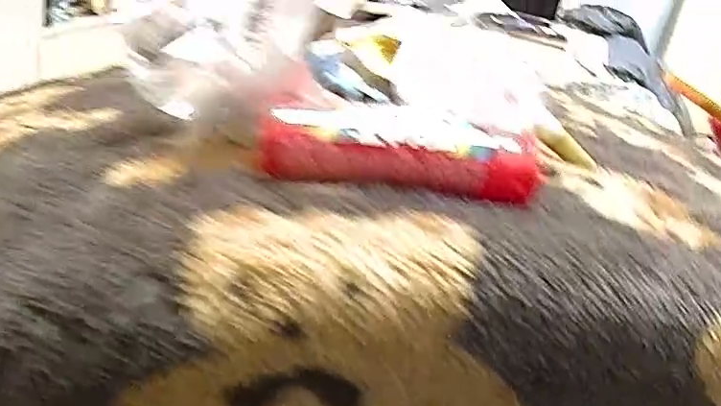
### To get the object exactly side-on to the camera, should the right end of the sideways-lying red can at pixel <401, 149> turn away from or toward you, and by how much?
turn it toward me by 8 deg

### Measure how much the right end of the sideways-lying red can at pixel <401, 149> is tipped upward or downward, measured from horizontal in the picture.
downward by 7 deg

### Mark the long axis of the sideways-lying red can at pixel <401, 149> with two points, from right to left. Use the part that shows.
<542, 175> and <257, 140>

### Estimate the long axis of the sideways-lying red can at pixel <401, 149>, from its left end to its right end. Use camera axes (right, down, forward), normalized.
(0.99, 0.10, 0.08)

